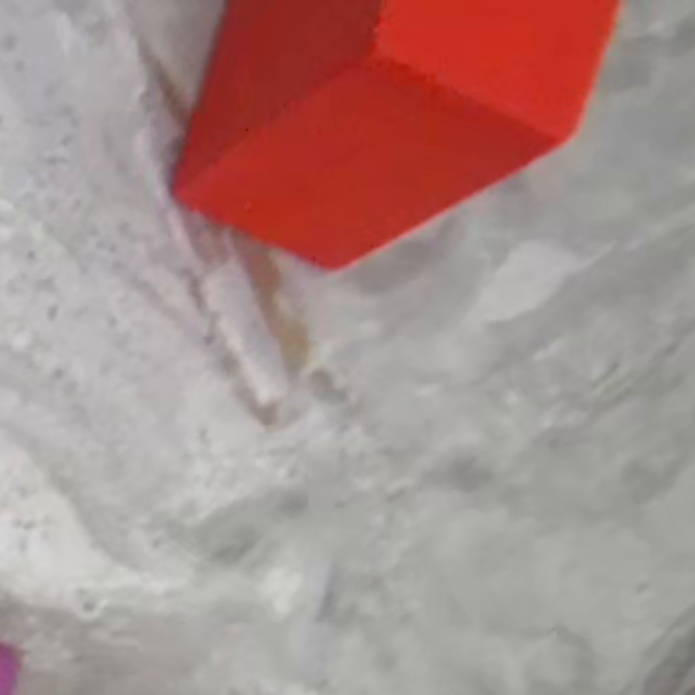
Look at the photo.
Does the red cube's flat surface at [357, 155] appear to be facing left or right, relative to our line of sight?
left

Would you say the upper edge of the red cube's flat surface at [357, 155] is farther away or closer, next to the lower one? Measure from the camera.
closer

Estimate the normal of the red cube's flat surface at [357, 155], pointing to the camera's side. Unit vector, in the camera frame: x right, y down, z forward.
[-0.16, 0.85, -0.51]

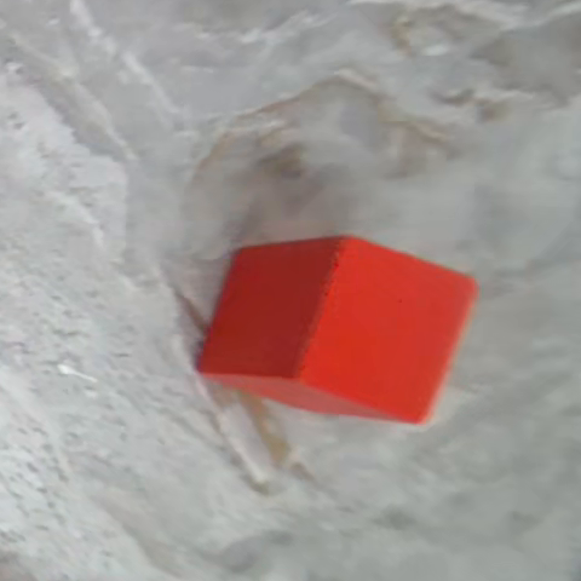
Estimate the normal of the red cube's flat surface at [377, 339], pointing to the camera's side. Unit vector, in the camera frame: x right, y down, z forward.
[0.62, -0.02, -0.78]

